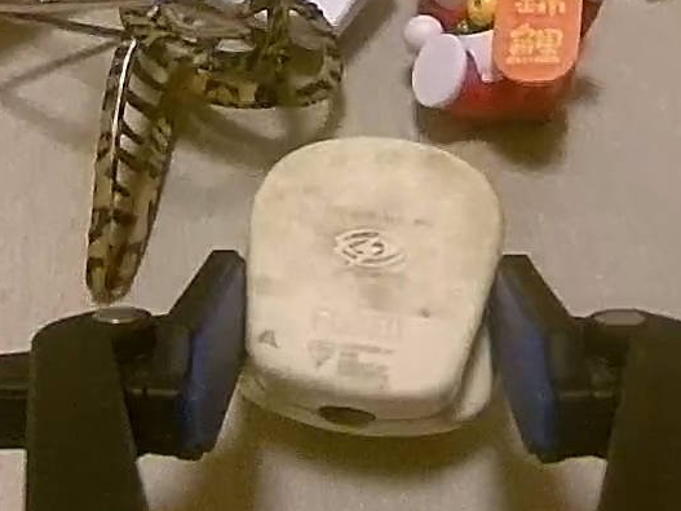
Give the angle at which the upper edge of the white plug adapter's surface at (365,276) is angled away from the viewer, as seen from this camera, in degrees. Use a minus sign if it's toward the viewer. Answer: 27
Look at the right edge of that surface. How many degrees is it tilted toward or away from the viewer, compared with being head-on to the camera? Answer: Away from the viewer by 3°
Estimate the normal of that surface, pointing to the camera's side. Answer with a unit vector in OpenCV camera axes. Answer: [0.03, -0.47, -0.88]
